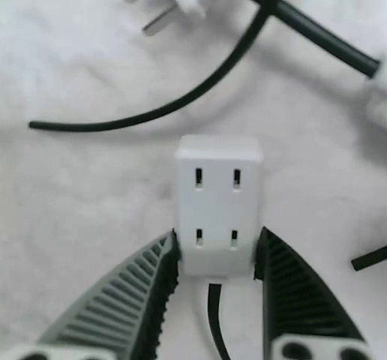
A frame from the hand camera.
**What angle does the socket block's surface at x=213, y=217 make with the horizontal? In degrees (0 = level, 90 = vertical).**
3°

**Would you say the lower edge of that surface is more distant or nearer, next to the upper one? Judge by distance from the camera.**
More distant

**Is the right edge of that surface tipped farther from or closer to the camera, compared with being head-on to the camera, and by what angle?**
2° closer to the camera

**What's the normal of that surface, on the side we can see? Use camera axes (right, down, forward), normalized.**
[-0.09, 0.38, -0.92]

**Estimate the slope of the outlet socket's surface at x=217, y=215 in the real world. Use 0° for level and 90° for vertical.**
3°

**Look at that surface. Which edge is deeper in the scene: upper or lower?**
The lower edge

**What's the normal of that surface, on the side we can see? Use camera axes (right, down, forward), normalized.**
[-0.09, 0.38, -0.92]

